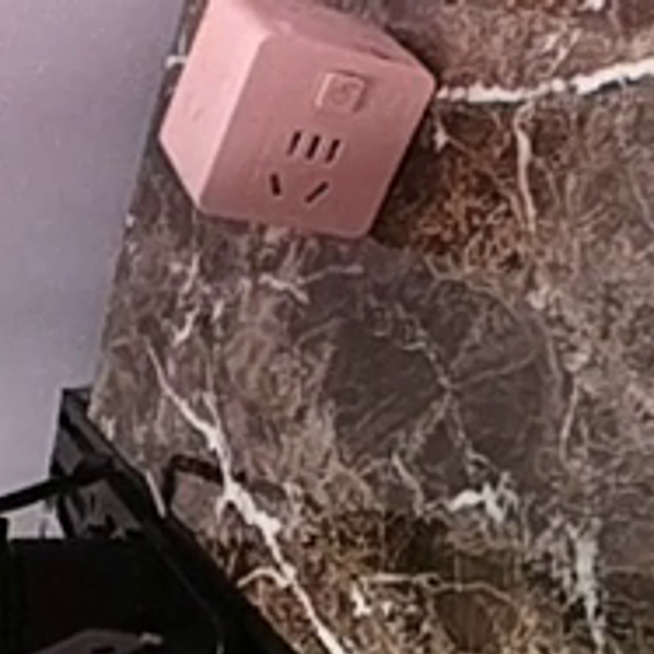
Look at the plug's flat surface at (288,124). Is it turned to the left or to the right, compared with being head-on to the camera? right
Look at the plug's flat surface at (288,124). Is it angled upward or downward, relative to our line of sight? down
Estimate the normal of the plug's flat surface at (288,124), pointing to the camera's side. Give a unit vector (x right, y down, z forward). [0.29, 0.49, -0.82]
